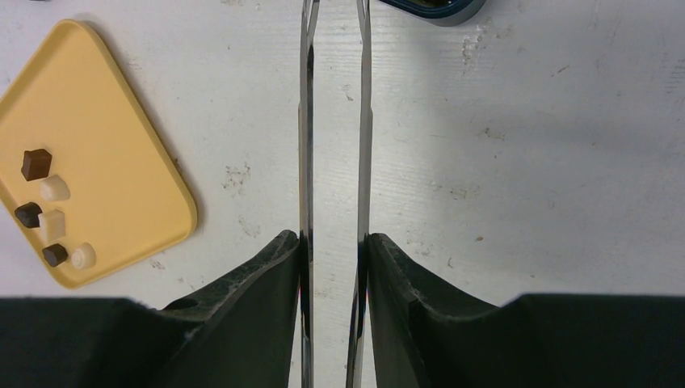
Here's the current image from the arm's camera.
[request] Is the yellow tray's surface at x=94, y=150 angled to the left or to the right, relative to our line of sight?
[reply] left
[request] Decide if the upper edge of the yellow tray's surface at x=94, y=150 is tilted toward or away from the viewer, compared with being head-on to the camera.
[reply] toward
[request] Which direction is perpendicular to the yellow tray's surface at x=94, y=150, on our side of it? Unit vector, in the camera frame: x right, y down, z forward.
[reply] (-0.36, 0.34, -0.87)
